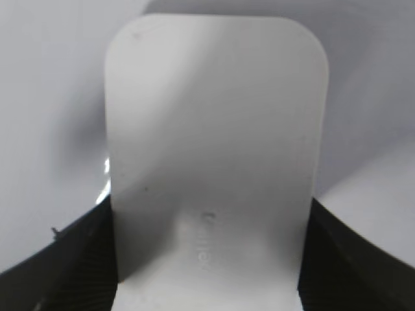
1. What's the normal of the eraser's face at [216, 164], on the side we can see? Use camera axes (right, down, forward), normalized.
[-0.04, 0.28, -0.96]
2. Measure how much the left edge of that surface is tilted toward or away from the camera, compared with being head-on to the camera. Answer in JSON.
{"direction": "away", "degrees": 1}
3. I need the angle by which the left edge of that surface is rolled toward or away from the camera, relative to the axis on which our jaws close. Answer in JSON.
{"direction": "away", "degrees": 4}
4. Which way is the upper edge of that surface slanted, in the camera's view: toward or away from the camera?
toward
